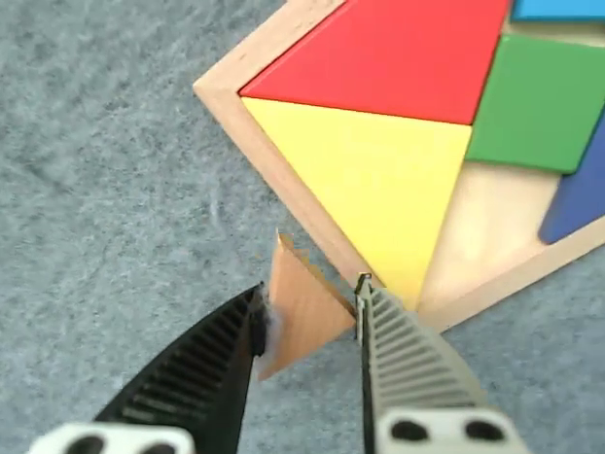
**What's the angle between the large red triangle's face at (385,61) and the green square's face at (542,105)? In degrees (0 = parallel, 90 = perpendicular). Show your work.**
Normal (right, down, forward): (-0.01, 0.41, -0.91)
Other normal: (0.00, 0.43, -0.90)
Result: 1°

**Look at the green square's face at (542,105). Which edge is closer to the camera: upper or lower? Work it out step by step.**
Normal (right, down, forward): (0.00, 0.43, -0.90)
Result: the upper edge

